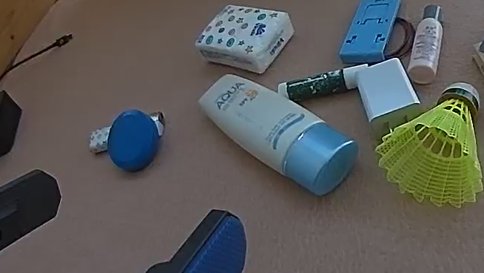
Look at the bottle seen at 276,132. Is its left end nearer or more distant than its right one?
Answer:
More distant.
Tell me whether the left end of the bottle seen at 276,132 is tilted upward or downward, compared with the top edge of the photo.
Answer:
Up.
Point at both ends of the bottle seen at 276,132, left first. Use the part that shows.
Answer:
208,84 and 346,177
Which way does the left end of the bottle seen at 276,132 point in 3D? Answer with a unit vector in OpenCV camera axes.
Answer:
[-0.57, -0.42, 0.71]
